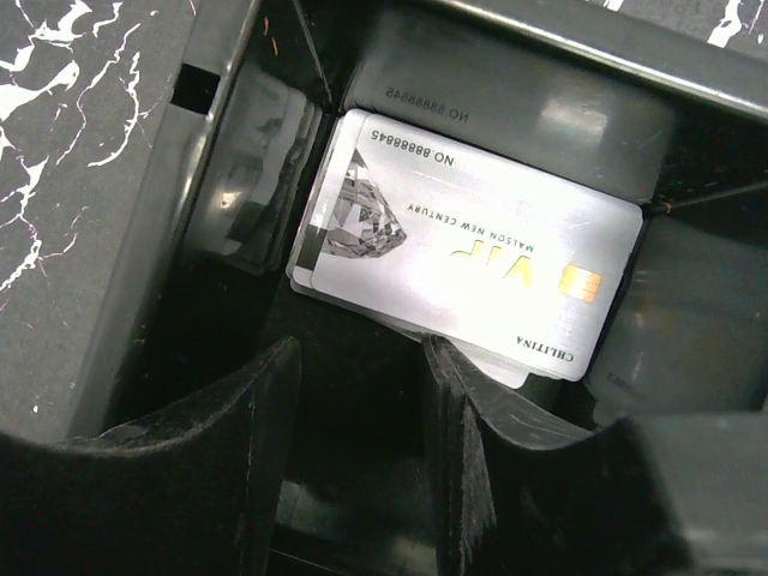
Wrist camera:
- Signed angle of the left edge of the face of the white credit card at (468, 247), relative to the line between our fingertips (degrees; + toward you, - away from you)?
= -2
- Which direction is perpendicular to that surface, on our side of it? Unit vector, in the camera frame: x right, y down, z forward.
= x=0.00, y=0.07, z=-1.00
